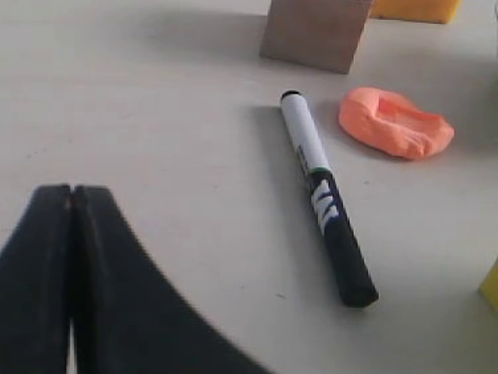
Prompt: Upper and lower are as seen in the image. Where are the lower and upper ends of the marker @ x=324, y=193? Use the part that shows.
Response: x=361, y=307 and x=290, y=90

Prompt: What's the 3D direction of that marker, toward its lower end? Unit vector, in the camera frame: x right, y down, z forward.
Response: (0.13, 0.72, -0.68)

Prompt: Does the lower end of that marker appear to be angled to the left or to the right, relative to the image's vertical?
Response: Right

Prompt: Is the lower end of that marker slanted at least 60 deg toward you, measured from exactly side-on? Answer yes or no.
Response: No

